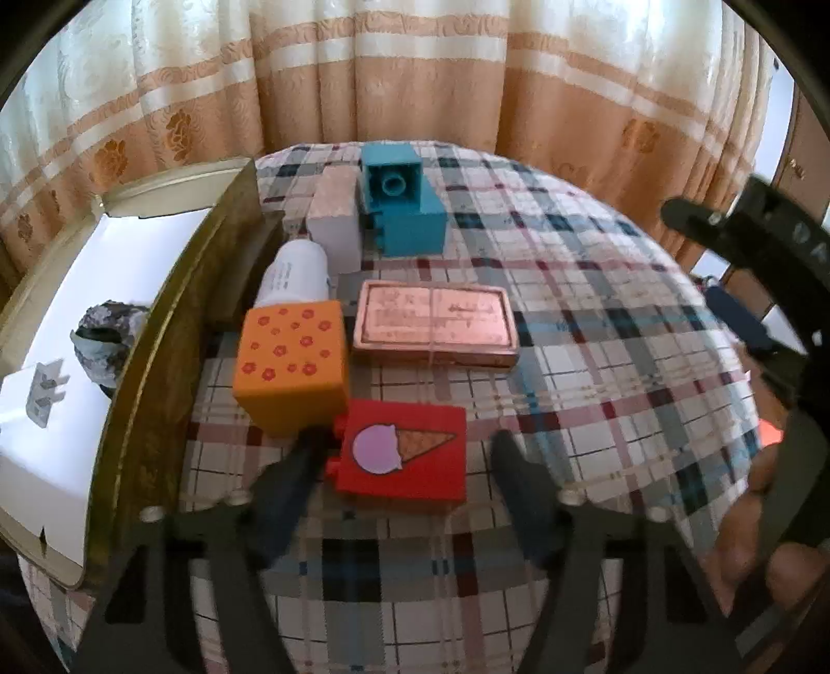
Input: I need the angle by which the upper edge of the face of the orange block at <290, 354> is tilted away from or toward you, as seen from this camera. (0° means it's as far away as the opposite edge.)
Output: away by 37 deg
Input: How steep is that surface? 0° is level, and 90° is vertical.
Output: 2 deg
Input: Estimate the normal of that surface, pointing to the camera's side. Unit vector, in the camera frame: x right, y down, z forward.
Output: (0.07, -0.63, -0.78)
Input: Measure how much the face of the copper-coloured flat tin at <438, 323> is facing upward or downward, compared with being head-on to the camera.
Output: up by 37 deg
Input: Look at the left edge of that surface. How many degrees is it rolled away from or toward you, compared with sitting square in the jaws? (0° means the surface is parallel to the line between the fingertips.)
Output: away by 1 deg
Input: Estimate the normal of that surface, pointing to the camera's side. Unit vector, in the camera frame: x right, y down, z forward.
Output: (0.03, -0.56, -0.83)
